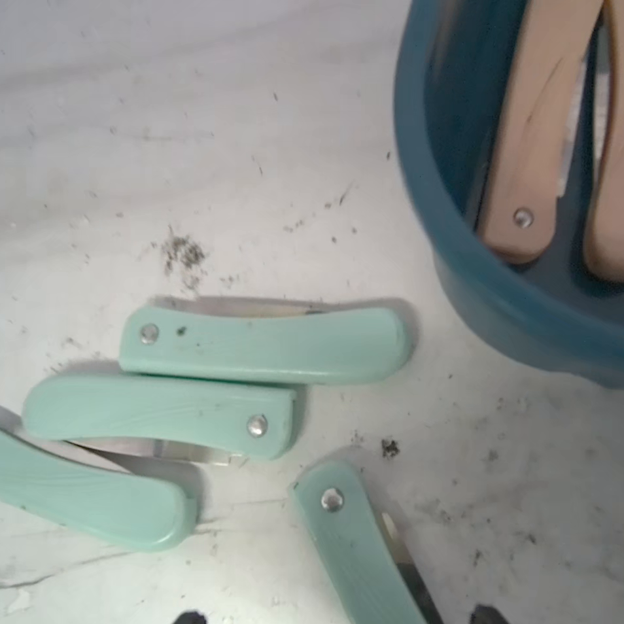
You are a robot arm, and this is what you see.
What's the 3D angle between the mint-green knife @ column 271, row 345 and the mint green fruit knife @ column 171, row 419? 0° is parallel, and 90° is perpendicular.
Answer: 1°.
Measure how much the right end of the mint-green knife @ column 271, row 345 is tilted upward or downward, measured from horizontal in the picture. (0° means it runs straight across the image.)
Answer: Down by 3°.
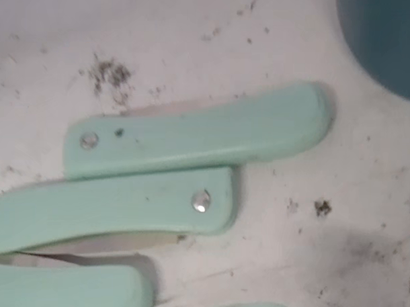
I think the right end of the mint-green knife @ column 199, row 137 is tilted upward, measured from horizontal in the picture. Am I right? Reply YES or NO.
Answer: YES
